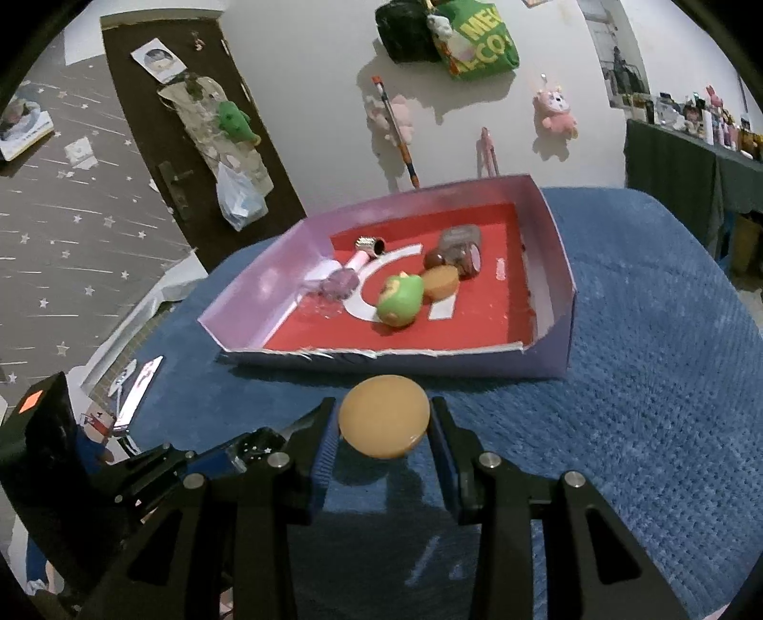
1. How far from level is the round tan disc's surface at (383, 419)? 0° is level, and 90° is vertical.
10 deg.
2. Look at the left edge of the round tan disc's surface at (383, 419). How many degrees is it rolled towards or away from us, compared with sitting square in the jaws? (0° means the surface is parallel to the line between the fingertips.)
Away from us by 11 deg.
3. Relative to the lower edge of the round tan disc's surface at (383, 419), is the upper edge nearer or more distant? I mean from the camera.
More distant.
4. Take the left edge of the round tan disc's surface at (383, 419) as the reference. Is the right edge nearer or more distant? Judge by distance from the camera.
Nearer.
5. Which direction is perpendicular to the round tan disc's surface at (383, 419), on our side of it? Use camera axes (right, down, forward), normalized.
(-0.19, -0.72, -0.67)
